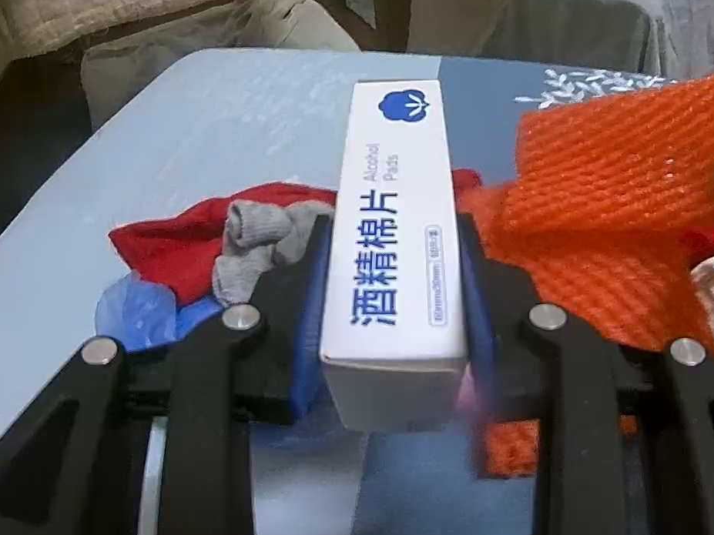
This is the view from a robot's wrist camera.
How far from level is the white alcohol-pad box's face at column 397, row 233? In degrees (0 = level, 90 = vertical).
5°
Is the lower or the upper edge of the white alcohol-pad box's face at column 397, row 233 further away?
The upper edge
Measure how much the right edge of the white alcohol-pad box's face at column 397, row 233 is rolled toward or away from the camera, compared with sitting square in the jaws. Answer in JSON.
{"direction": "none", "degrees": 0}
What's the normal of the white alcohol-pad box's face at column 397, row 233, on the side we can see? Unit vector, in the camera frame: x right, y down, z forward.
x=-0.05, y=-0.56, z=-0.83
